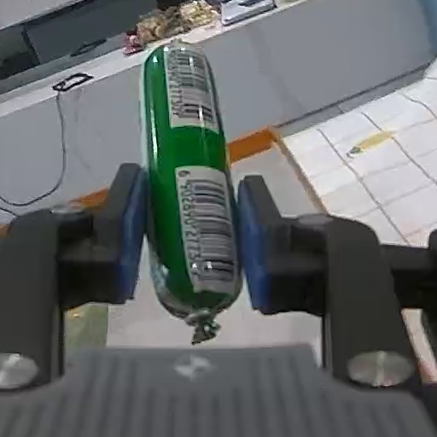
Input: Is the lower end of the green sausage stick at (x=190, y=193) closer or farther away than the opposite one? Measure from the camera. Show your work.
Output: Ends: lower (x=207, y=342); upper (x=175, y=42)
Axis, upper to lower (right, down, forward): (0.11, 0.84, -0.53)
Result: closer
